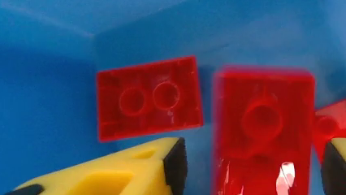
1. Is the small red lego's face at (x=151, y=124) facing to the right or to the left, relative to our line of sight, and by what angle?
Left by 22 degrees.
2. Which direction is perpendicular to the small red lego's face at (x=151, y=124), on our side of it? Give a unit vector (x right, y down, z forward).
x=-0.31, y=-0.01, z=-0.95
